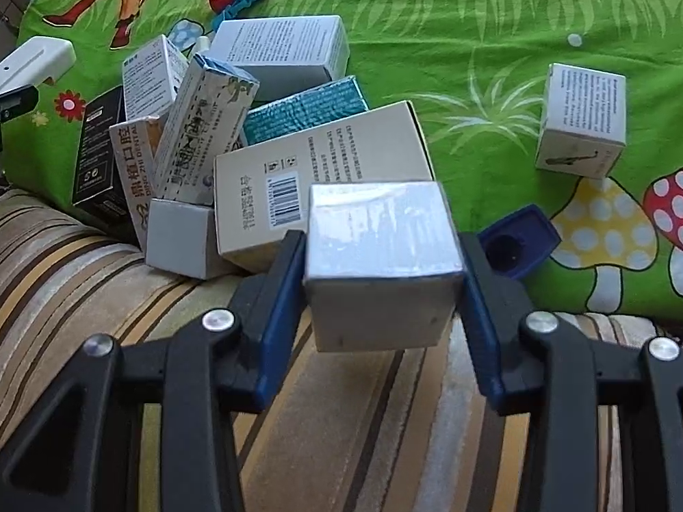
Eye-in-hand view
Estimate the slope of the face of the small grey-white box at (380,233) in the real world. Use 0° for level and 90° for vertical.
26 degrees.
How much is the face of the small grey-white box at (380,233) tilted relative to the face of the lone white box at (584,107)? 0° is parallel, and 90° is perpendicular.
29 degrees.
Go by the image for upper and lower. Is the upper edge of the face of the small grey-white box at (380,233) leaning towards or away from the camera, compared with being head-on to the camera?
Away.
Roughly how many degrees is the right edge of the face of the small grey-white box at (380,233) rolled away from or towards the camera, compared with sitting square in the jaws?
1 degree away.
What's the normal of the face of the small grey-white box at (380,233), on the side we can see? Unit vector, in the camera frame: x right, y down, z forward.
x=-0.04, y=-0.63, z=-0.78
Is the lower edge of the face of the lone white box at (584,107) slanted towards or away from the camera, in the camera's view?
Towards.
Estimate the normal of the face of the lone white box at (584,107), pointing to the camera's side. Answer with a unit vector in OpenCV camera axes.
x=-0.27, y=-0.22, z=-0.94
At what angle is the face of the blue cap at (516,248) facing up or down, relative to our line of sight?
7 degrees up.
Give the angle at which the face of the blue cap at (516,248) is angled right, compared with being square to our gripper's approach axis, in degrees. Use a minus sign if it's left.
-16
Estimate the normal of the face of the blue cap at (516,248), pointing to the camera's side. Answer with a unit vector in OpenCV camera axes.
x=-0.30, y=-0.12, z=-0.95
